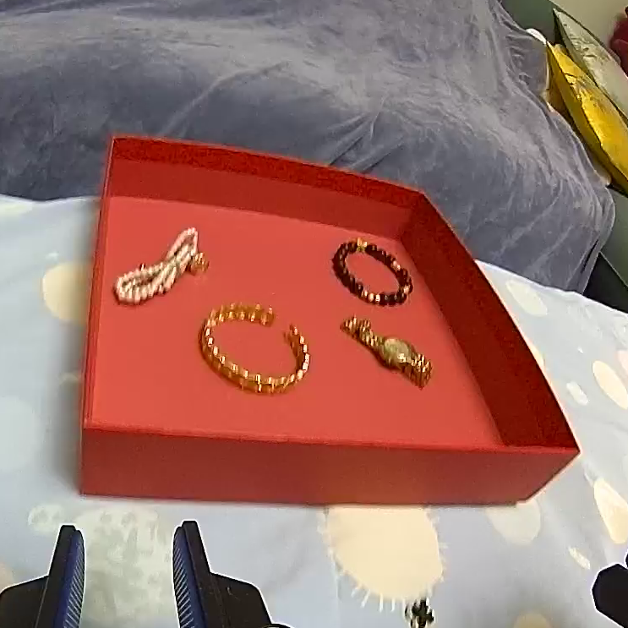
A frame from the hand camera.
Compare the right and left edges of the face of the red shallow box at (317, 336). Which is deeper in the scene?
right

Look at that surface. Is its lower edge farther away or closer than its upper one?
closer

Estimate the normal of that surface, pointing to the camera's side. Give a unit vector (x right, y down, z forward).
[0.34, -0.72, -0.60]

